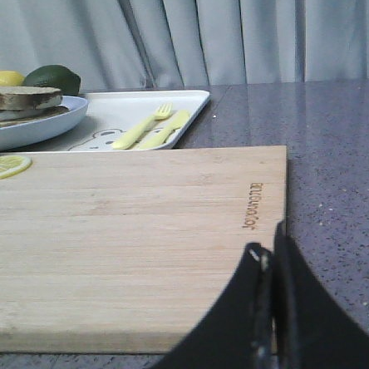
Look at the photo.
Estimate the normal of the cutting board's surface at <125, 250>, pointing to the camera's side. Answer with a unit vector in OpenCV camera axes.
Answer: x=-0.14, y=-0.89, z=-0.43
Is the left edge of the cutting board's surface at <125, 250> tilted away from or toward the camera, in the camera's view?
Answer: Away
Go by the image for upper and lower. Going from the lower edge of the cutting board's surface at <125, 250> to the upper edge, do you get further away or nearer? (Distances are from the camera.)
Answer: Further away
